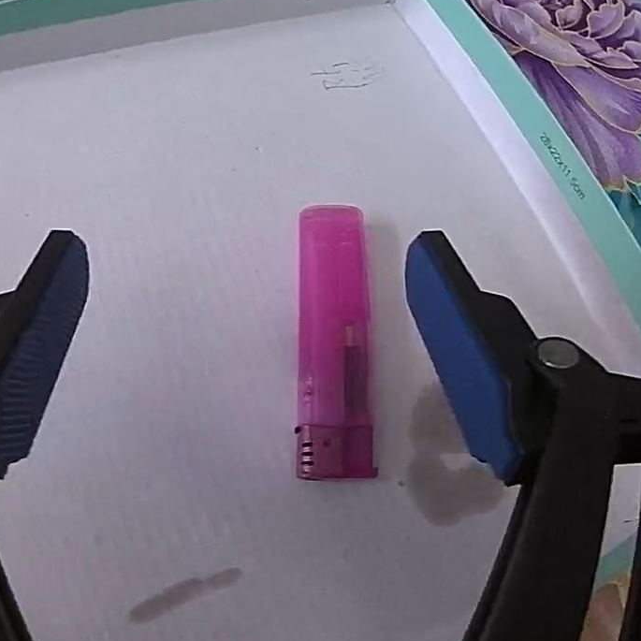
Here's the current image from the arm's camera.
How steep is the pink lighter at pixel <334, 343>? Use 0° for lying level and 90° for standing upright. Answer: 1°.
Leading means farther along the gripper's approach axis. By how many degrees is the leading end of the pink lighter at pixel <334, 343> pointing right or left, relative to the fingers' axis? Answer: Right by 3°.
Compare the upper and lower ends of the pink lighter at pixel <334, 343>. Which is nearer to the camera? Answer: Lower.
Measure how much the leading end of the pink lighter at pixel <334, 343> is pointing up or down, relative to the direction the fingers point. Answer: Up by 33°.
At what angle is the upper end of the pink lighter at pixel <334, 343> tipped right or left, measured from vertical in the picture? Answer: Left by 1°.
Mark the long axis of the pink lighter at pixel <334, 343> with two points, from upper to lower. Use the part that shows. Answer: <329, 204> and <335, 480>
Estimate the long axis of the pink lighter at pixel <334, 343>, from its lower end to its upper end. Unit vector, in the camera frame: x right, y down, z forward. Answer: x=-0.03, y=-0.94, z=0.33
